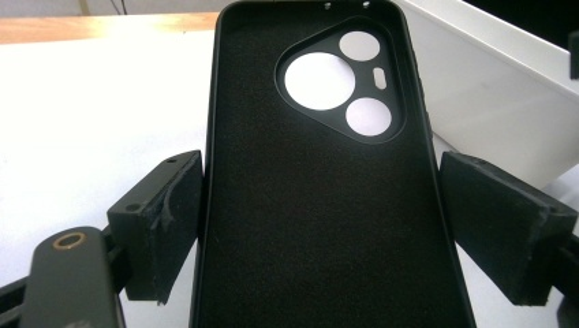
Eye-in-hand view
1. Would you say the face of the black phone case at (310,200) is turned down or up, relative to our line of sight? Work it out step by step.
Normal (right, down, forward): x=0.01, y=-0.40, z=-0.92
Result: up
